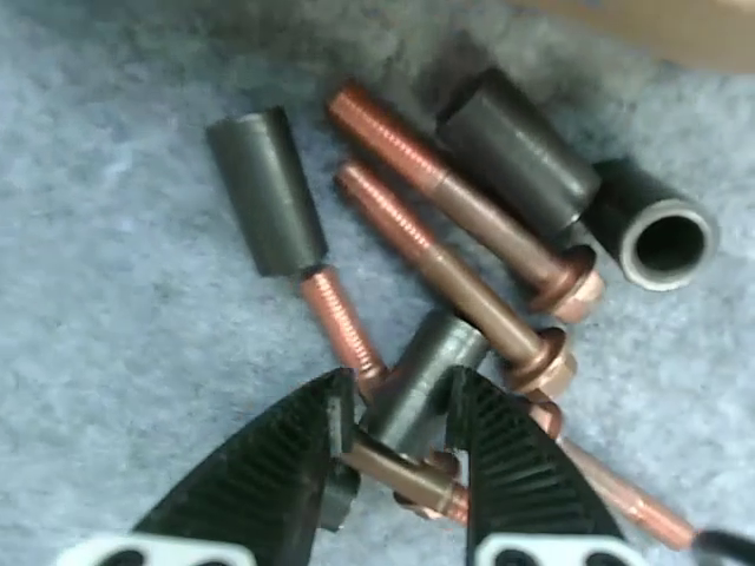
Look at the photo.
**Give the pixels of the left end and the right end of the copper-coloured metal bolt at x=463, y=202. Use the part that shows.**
x=334, y=96 and x=593, y=308

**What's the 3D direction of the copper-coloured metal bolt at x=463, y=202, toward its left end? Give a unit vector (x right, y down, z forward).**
x=-0.79, y=-0.60, z=-0.12

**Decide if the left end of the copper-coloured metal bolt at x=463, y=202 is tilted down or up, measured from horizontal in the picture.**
Up

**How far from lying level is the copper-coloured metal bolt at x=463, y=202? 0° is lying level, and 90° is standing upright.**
4 degrees

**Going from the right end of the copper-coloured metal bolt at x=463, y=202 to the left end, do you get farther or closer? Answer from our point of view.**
Closer

